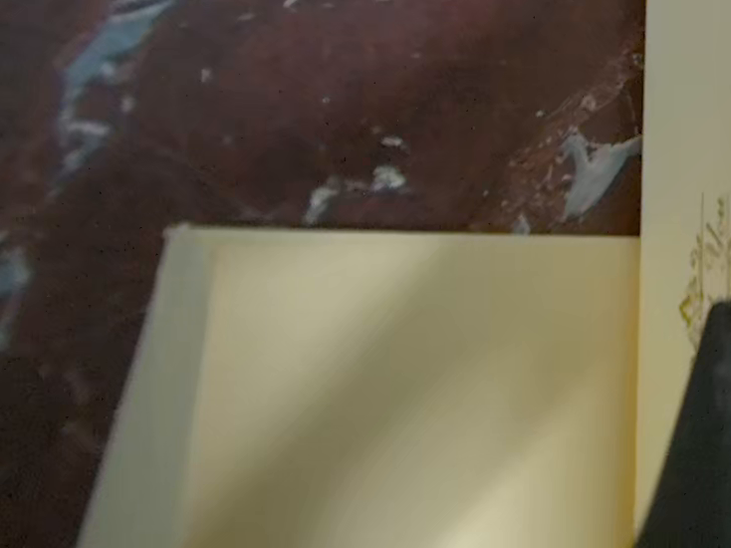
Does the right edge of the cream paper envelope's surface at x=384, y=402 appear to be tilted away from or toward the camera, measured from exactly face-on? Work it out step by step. Normal (right, down, forward): (0.28, 0.09, -0.96)
Result: away
